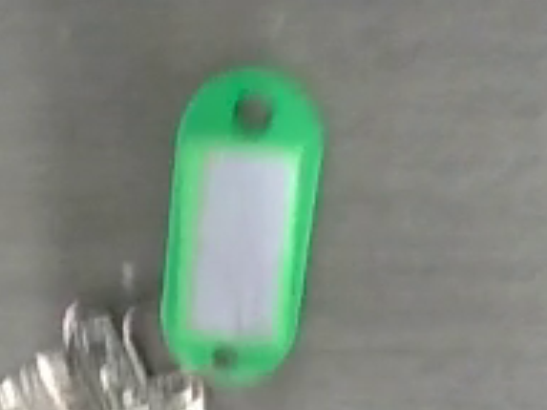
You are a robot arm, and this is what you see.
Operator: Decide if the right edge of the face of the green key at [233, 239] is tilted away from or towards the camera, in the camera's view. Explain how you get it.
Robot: Normal (right, down, forward): x=-0.12, y=0.22, z=-0.97
Result: Towards.
